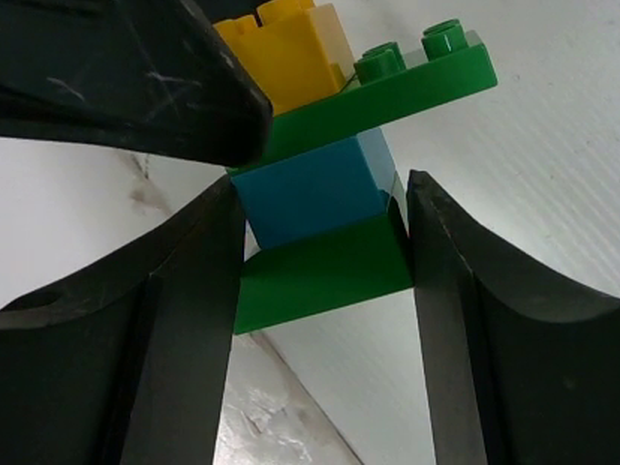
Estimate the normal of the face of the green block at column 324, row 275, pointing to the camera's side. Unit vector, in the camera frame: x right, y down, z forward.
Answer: (-0.15, 0.38, -0.91)
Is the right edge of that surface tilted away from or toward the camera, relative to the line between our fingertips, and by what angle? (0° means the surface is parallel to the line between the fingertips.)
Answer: 5° toward the camera
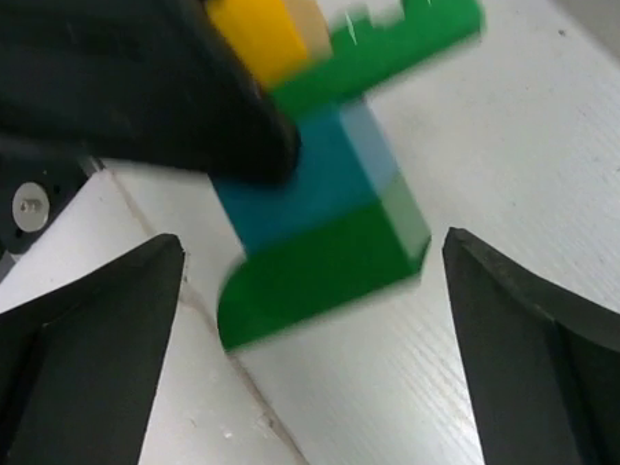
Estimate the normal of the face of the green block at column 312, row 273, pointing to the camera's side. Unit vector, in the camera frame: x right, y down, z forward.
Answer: (-0.32, 0.26, -0.91)
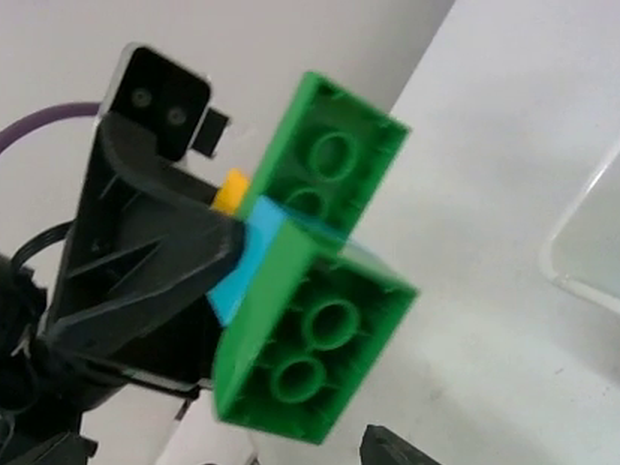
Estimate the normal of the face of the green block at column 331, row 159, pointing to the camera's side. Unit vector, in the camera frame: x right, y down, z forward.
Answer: (0.39, 0.34, -0.85)
